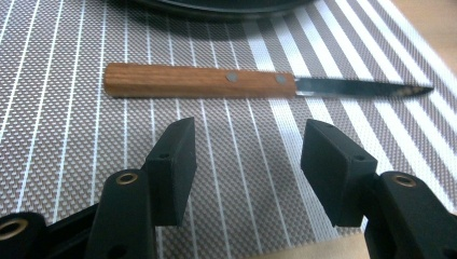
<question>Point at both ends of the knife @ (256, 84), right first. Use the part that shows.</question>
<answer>(432, 92) and (103, 79)</answer>
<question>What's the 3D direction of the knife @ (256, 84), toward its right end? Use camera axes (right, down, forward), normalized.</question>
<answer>[0.97, -0.01, 0.26]</answer>
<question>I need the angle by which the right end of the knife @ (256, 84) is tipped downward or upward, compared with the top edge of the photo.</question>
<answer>2° downward</answer>
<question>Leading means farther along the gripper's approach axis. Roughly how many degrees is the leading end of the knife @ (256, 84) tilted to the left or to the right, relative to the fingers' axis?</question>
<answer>75° to the right</answer>
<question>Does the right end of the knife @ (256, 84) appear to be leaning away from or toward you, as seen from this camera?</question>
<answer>away from me</answer>
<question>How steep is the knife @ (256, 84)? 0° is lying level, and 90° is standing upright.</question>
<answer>4°</answer>
